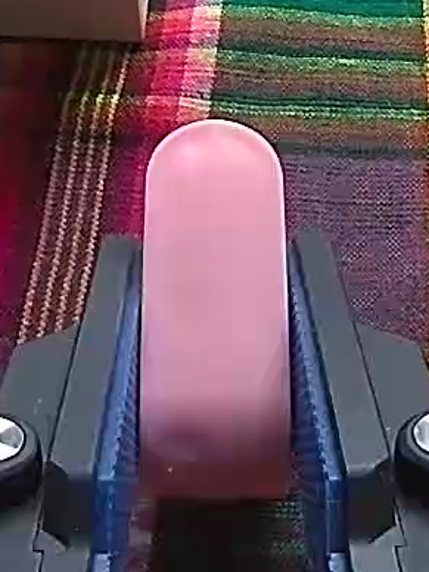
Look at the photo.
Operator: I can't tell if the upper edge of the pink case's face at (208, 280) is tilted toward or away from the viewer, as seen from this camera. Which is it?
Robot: Away.
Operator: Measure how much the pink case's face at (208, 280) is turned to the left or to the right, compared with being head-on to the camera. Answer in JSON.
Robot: {"direction": "none", "degrees": 0}
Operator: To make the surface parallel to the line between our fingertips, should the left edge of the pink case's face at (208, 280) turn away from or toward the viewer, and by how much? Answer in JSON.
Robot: {"turn": "none", "degrees": 0}
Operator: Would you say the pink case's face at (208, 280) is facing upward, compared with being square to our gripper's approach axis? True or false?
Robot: True.
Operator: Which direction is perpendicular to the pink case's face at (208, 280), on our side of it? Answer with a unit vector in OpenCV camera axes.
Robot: [0.01, -0.19, -0.98]
